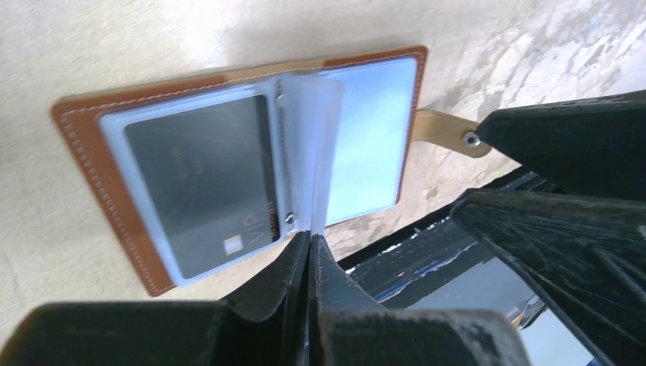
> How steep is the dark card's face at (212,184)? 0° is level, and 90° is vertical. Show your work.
Normal (right, down, forward): (0.50, 0.53, -0.69)
Up: (0.49, 0.51, -0.71)
Result: 1 degree
